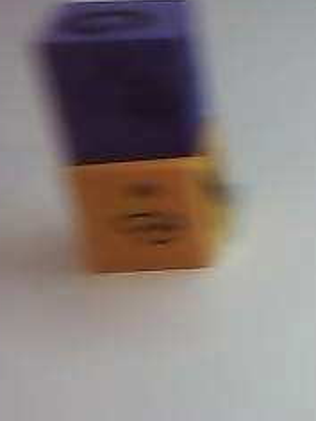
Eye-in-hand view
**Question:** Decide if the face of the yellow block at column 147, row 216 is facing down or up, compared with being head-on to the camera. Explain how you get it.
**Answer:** Normal (right, down, forward): x=-0.18, y=0.46, z=-0.87
Result: down

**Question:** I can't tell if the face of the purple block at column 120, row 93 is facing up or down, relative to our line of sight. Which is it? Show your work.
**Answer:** Normal (right, down, forward): x=-0.08, y=0.49, z=-0.87
Result: down

